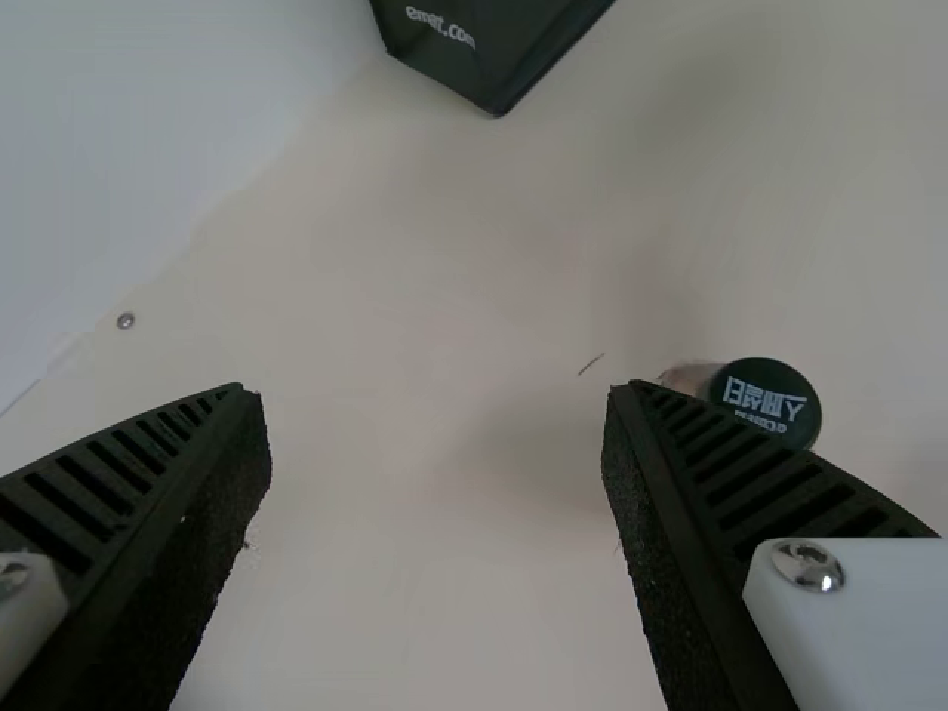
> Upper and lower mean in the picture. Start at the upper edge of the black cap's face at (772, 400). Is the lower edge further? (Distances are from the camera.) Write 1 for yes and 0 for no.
0
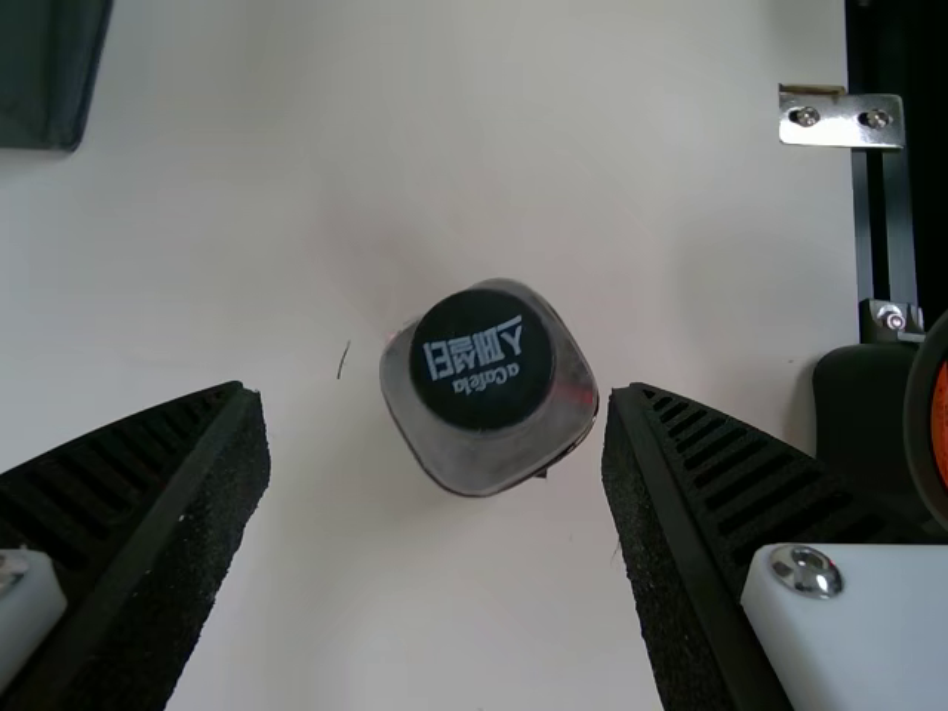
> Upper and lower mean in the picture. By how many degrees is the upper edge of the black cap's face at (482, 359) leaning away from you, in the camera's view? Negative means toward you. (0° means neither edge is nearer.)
10
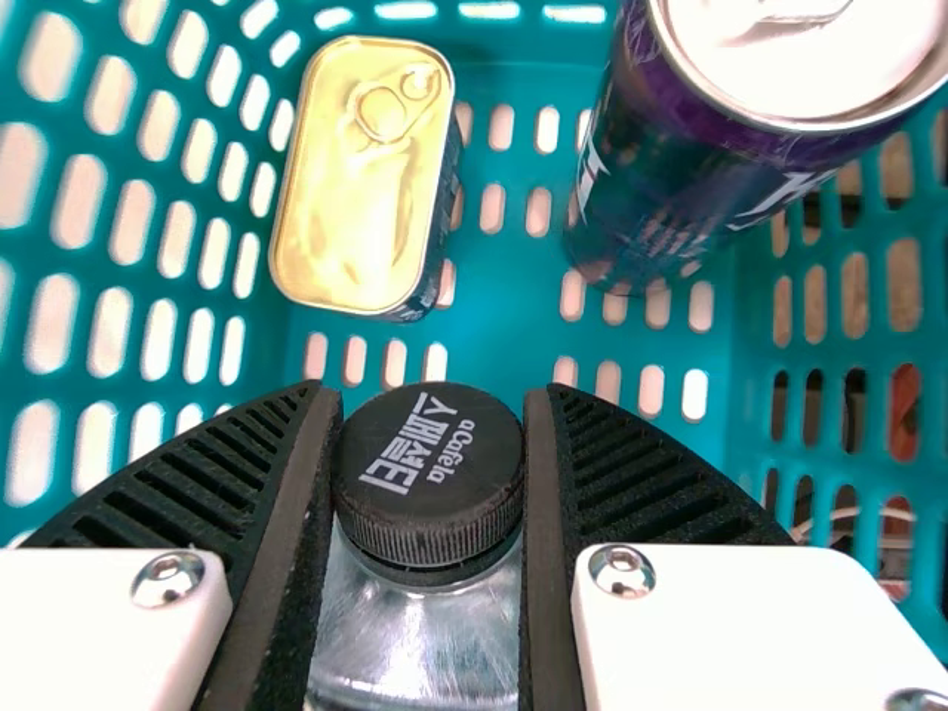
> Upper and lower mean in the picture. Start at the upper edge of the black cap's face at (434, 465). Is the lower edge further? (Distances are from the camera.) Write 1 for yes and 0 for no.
0
